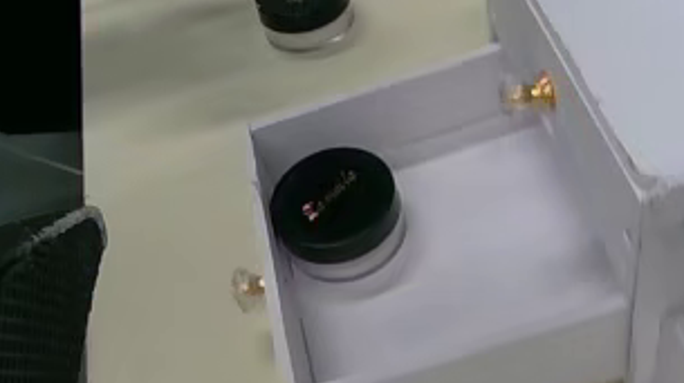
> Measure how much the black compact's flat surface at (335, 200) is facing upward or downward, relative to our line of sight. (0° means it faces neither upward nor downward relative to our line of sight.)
36° up
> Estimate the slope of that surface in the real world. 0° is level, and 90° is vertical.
5°
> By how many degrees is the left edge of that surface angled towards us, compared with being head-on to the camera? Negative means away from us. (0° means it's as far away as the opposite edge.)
-13
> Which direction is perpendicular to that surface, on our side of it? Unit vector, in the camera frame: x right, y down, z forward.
[-0.18, -0.58, -0.79]
